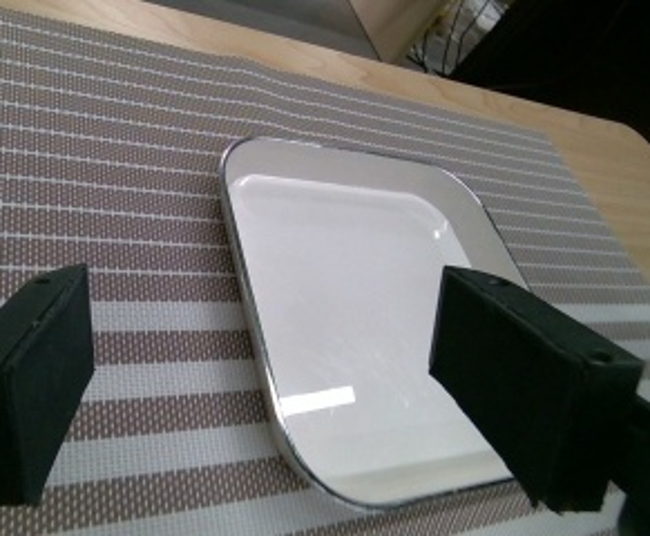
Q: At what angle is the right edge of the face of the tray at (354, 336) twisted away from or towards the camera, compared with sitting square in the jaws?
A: 22° away from the camera
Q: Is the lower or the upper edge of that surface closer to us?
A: the lower edge
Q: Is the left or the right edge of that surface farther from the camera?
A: the right edge
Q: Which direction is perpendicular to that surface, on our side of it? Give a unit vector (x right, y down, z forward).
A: (0.53, -0.49, -0.70)
